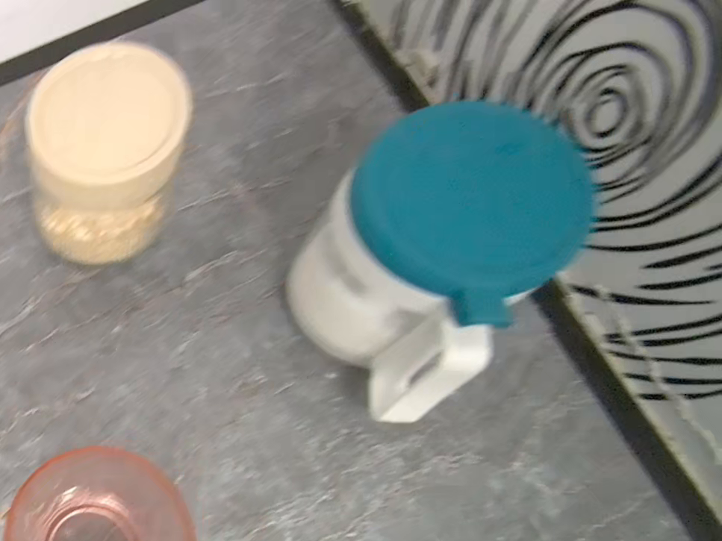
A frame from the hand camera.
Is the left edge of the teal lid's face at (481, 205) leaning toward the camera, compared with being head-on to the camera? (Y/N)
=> Y
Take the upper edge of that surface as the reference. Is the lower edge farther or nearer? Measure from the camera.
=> Nearer.
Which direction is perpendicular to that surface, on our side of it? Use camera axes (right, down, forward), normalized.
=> (0.36, -0.46, -0.81)
